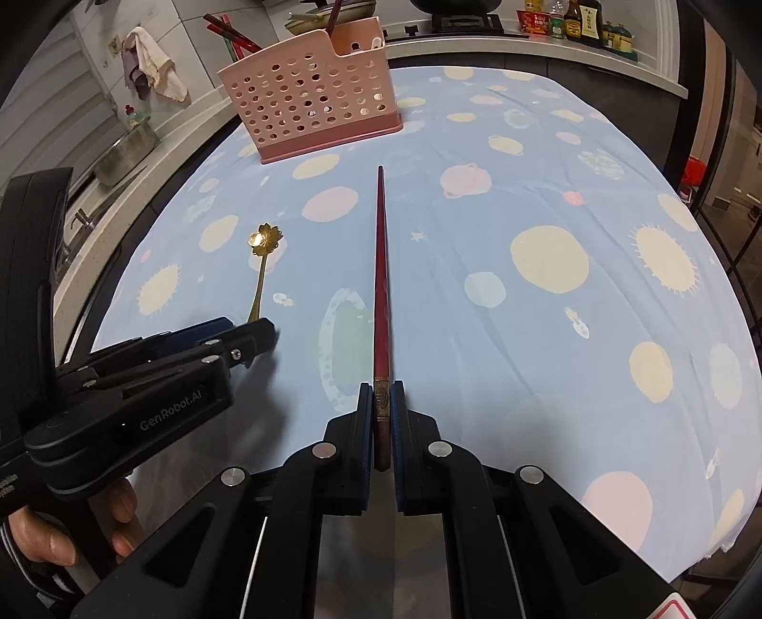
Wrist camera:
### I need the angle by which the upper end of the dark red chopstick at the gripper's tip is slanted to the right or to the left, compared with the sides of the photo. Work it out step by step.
Ends: upper (381, 166); lower (382, 470)
Result: 0°

